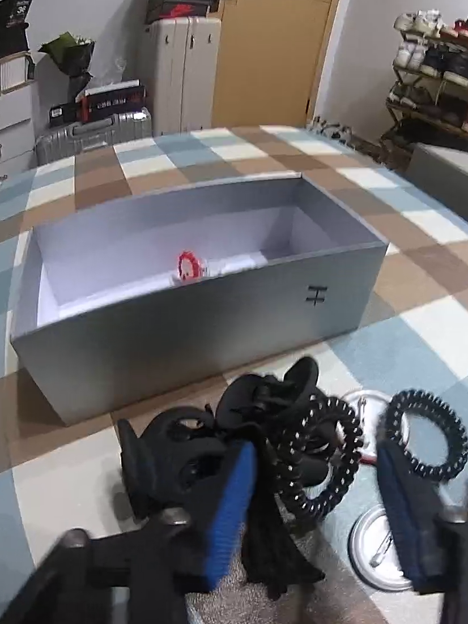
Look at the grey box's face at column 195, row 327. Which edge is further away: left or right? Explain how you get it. Normal (right, down, forward): [0.37, 0.64, -0.67]
Result: Right
